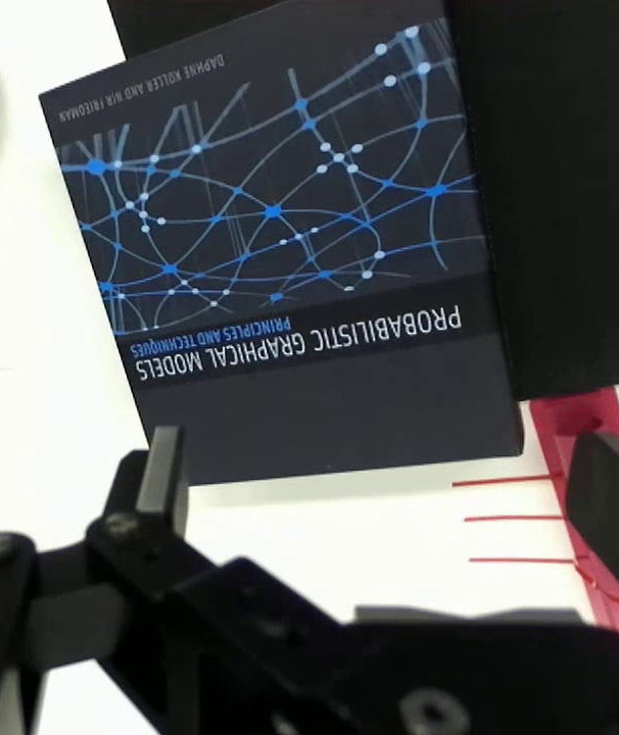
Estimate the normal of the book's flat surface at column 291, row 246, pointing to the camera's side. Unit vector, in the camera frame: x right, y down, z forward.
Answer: (-0.27, 0.32, -0.91)
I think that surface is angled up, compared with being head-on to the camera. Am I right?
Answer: no
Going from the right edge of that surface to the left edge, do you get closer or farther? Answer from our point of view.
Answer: farther
